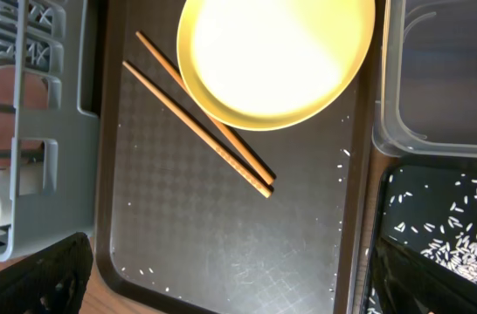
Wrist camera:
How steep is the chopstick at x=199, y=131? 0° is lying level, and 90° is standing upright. 0°
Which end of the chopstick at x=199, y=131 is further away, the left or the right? left
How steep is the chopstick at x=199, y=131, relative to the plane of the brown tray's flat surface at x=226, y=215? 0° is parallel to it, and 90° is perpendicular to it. 0°
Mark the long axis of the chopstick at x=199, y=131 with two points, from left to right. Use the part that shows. x=123, y=61 and x=270, y=195
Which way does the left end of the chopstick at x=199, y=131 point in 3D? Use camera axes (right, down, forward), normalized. (-0.72, -0.65, 0.26)
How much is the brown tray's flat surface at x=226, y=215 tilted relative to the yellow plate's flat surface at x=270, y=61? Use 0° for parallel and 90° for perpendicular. 0°
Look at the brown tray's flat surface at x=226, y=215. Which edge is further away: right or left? left
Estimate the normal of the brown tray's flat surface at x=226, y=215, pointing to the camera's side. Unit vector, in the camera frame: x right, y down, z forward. (-0.37, 0.02, -0.93)
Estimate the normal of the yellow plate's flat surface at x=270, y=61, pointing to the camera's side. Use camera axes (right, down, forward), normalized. (-0.36, 0.02, -0.93)
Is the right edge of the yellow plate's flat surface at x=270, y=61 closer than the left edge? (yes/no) yes
